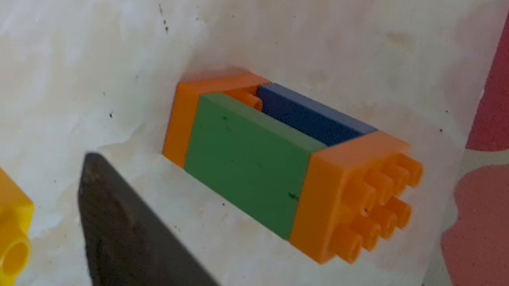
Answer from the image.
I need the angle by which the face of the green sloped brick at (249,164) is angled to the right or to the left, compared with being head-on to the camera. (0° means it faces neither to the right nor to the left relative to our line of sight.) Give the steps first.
Normal (right, down, forward): x=-0.46, y=0.16, z=-0.87
Result: 29° to the left.

